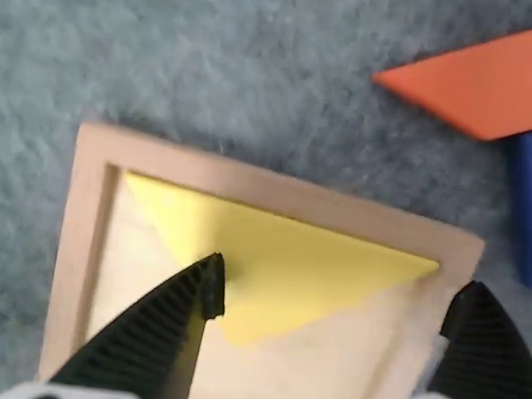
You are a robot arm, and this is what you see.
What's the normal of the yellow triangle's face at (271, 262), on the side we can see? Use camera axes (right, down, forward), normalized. x=-0.06, y=0.34, z=-0.94
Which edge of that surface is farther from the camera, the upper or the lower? Lower
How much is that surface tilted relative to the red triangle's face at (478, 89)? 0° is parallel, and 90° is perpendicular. 5 degrees
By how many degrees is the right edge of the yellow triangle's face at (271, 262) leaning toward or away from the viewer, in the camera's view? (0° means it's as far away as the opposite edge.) Toward by 3 degrees
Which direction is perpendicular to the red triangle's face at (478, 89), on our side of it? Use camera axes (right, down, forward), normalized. x=0.00, y=0.28, z=-0.96
